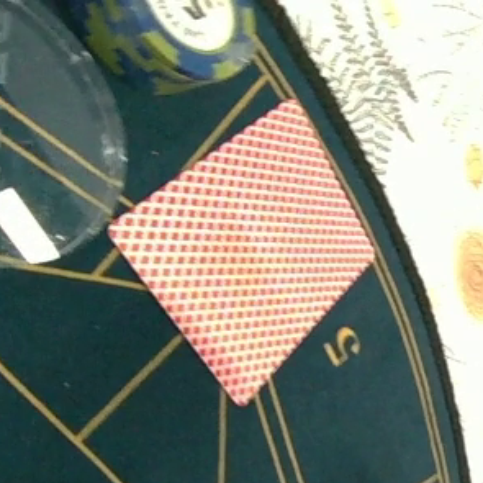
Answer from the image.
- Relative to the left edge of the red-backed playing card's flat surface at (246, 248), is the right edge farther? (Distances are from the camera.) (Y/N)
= Y
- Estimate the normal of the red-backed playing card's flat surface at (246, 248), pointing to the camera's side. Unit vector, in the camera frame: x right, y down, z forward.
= x=0.65, y=-0.15, z=-0.75
